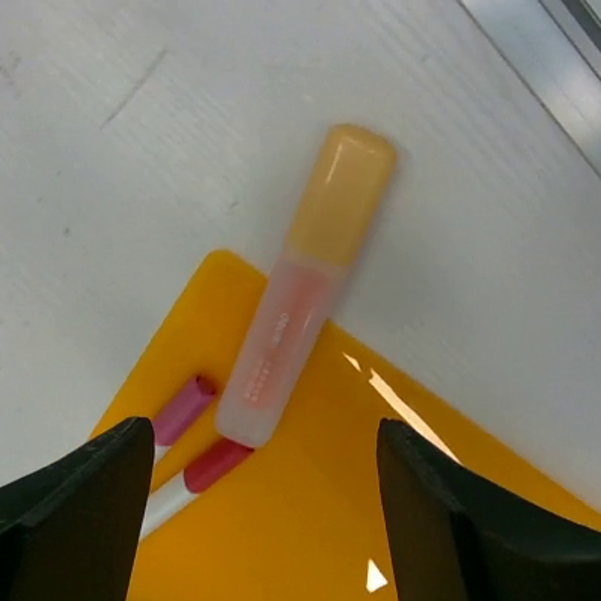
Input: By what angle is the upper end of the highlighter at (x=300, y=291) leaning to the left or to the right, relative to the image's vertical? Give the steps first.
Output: Ends: upper (x=370, y=131); lower (x=234, y=441)
Result: 24 degrees right
